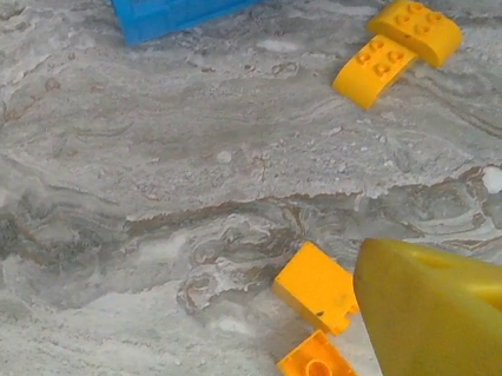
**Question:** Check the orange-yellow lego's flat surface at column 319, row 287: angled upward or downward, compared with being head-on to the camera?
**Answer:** upward

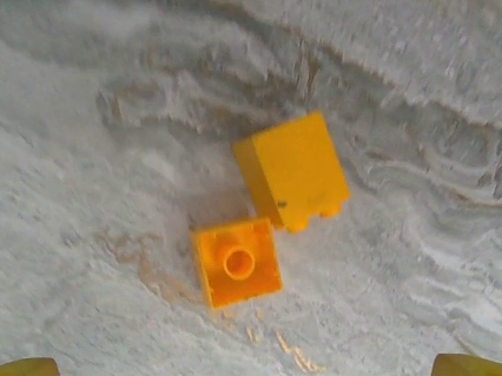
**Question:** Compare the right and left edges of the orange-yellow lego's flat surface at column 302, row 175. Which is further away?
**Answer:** the right edge

